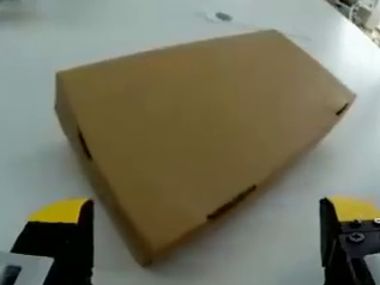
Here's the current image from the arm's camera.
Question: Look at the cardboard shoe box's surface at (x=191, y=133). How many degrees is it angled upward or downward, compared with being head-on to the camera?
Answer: 38 degrees upward

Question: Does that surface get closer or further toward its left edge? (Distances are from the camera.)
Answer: closer

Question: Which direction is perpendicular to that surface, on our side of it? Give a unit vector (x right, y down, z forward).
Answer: [0.22, -0.57, -0.79]

